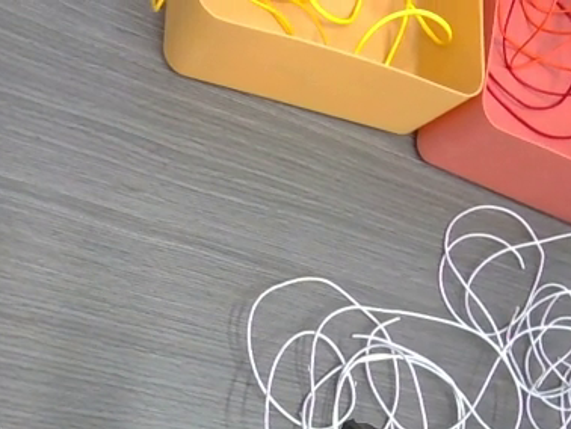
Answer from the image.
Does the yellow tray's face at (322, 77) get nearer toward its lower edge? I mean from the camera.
nope

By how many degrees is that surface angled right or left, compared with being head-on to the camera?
1 degree left

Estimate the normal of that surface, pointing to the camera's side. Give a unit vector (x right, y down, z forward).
[-0.04, 0.94, -0.33]

